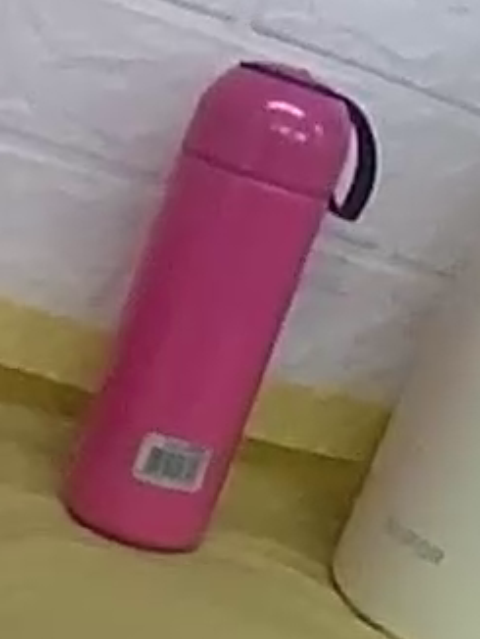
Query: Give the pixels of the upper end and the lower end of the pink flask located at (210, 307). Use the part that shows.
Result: (303, 74) and (122, 544)
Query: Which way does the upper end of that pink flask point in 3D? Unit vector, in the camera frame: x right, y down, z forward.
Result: (0.35, -0.93, -0.12)
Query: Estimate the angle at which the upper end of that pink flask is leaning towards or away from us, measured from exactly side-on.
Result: towards us by 7 degrees
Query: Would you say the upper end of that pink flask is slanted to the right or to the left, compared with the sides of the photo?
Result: to the right
